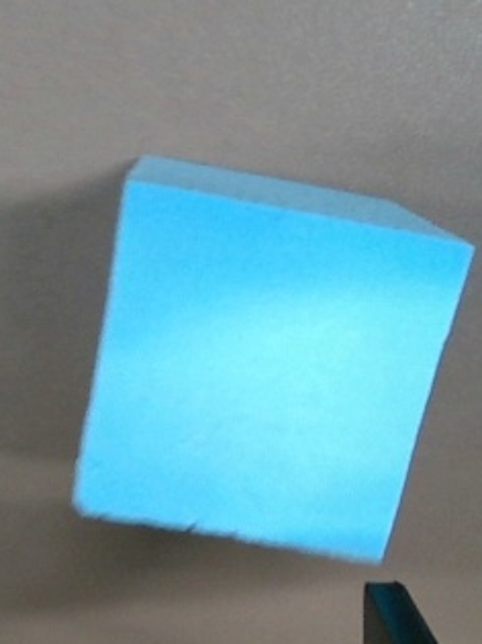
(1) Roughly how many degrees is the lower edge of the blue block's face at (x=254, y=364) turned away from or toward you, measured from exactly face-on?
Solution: 17 degrees away from me.
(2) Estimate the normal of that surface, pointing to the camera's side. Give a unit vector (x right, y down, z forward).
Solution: [0.06, 0.24, -0.97]
